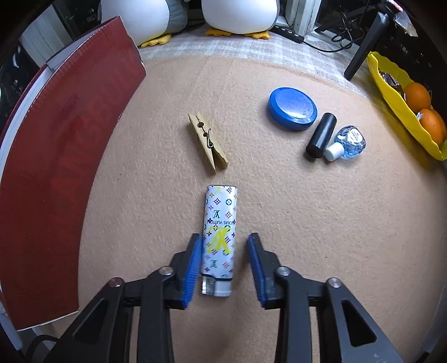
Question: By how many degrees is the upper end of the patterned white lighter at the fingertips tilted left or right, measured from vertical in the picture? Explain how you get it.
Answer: Ends: upper (221, 185); lower (217, 296)
Result: 2° right

